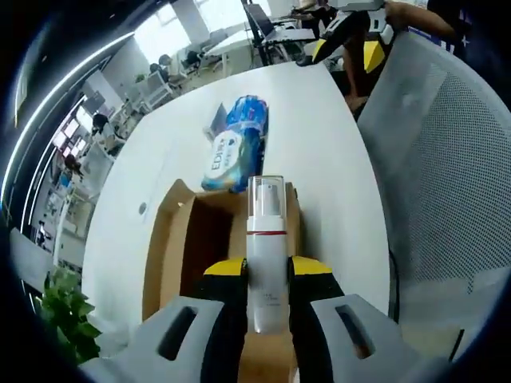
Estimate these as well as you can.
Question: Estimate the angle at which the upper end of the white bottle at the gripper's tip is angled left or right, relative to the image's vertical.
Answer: 1° left

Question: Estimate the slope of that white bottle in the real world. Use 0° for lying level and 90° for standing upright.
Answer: 11°

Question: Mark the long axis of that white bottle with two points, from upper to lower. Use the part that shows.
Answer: (265, 176) and (269, 333)

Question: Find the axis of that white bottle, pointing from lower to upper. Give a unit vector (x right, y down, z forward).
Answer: [-0.01, -0.95, 0.30]

